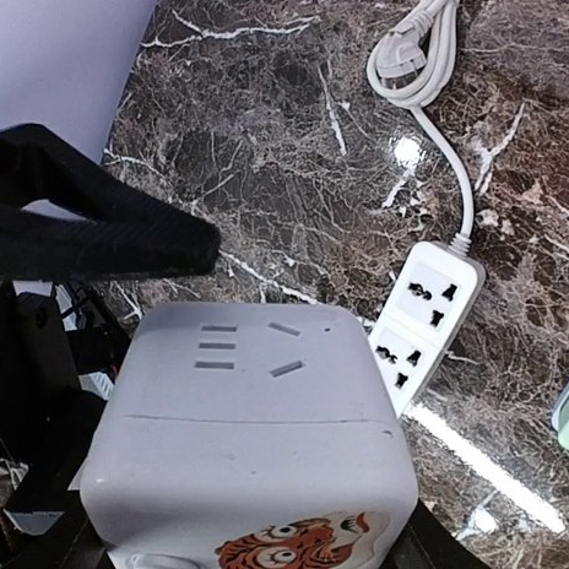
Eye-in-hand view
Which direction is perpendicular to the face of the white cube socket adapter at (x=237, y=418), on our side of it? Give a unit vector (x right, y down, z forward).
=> [0.06, -0.87, -0.48]
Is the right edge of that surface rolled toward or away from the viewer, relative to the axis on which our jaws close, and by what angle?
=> 2° away.
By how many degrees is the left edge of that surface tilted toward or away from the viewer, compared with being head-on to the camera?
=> 0°.
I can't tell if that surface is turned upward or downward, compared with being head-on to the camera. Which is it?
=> Up.
